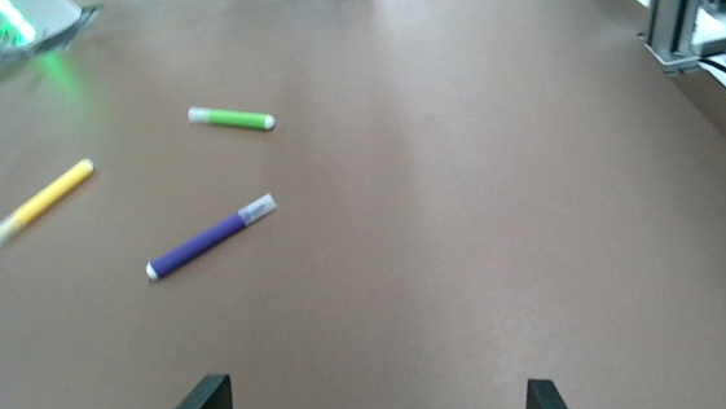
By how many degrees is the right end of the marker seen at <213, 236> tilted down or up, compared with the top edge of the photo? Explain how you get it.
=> Ends: right <274, 199>; left <147, 275>
Result: 31 deg up
